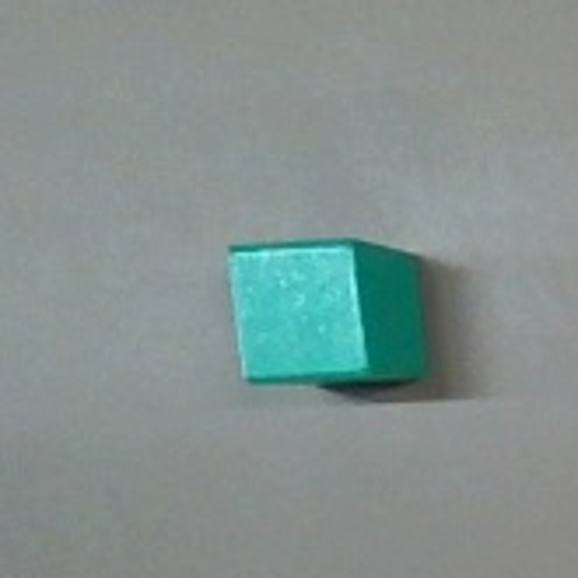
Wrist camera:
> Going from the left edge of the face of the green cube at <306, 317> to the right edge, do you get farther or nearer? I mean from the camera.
nearer
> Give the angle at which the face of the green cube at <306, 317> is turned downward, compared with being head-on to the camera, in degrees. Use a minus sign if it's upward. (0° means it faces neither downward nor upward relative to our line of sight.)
-3
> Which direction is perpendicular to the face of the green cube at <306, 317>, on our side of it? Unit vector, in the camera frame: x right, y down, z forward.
x=-0.47, y=-0.06, z=-0.88
